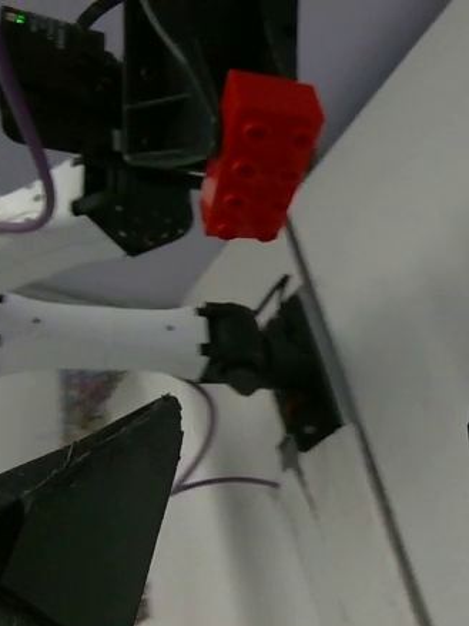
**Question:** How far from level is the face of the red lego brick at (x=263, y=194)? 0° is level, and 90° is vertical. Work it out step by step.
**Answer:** Normal (right, down, forward): (0.02, 0.78, -0.63)
Up: (-0.84, -0.23, -0.49)
Result: 83°

